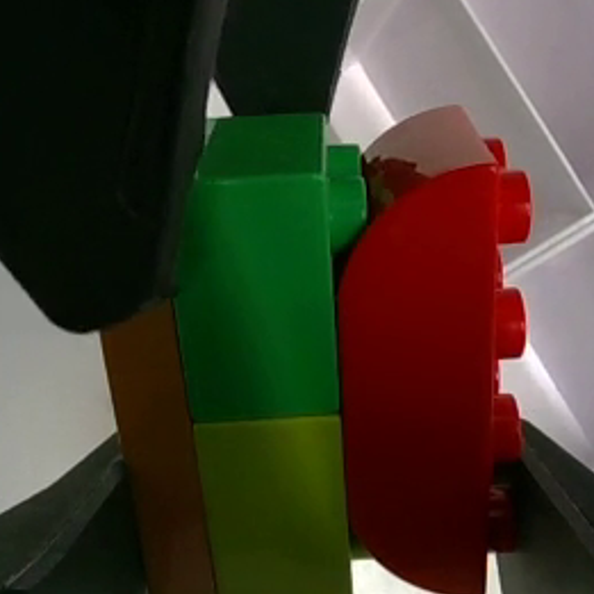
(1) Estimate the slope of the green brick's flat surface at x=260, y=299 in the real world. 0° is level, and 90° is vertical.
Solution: 32°
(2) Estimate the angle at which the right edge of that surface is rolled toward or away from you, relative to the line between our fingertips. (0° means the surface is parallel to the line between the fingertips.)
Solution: 0°
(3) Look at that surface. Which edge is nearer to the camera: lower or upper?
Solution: The upper edge
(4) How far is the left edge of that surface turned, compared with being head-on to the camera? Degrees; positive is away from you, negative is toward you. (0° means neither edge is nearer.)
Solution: 4
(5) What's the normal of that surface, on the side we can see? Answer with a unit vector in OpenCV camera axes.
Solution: x=-0.03, y=0.40, z=-0.92
